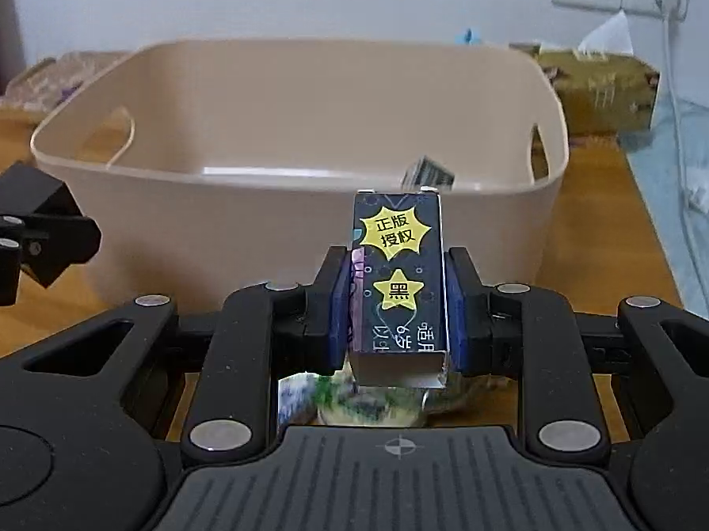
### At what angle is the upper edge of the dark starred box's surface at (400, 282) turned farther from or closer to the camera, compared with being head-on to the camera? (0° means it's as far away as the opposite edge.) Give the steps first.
Normal (right, down, forward): (-0.11, -0.60, -0.79)
Result: Farther by 35°

